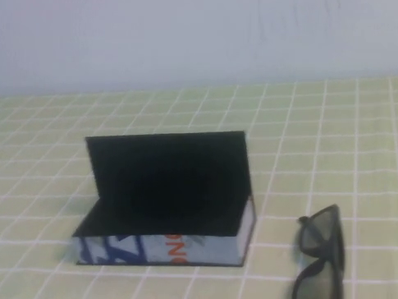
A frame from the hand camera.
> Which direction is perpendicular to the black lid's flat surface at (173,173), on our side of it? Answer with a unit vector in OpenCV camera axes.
[-0.25, 0.35, -0.90]
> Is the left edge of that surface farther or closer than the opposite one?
Farther.
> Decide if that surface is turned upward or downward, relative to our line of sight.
Downward.
